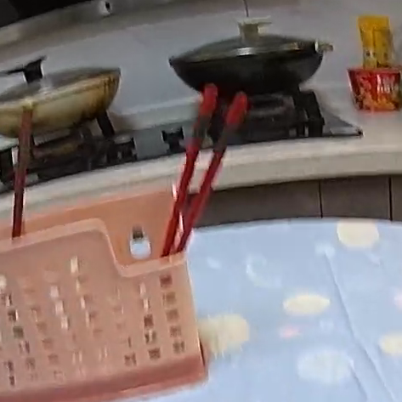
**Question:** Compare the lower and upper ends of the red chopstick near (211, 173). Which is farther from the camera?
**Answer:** lower

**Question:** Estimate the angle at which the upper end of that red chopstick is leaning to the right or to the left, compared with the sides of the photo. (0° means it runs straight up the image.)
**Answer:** right by 23°

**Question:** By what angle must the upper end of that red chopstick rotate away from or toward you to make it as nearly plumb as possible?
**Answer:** turn it toward me by 1°

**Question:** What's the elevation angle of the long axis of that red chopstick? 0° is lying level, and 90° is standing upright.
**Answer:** 60°

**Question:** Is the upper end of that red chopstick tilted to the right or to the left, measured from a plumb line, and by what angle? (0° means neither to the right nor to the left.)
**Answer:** right by 30°

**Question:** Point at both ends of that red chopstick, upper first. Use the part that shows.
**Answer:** (245, 93) and (177, 254)

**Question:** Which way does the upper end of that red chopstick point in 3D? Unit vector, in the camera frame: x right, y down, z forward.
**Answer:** (0.36, -0.90, -0.25)

